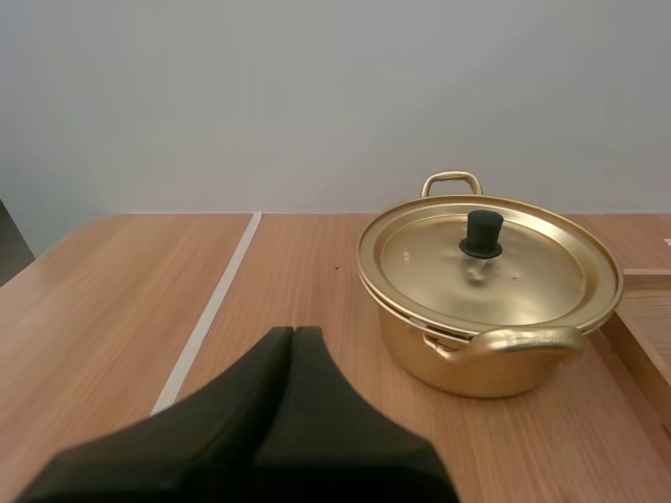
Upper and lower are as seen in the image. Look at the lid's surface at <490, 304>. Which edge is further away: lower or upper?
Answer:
upper
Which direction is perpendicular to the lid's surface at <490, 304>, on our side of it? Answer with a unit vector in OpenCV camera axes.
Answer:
[-0.06, -0.85, -0.52]
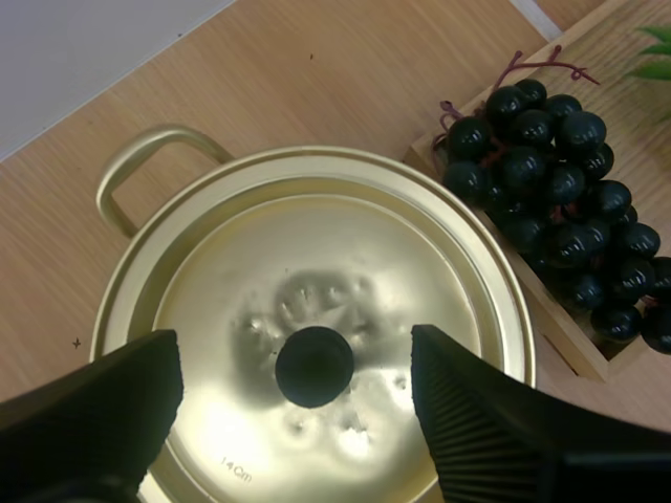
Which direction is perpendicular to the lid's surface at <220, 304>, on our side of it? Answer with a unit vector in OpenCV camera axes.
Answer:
[-0.04, -0.15, -0.99]
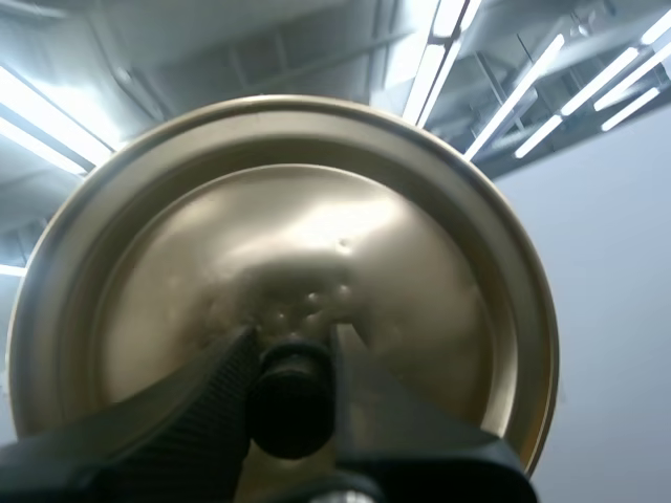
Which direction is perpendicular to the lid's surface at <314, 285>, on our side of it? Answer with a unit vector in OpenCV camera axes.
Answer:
[0.03, 0.03, -1.00]
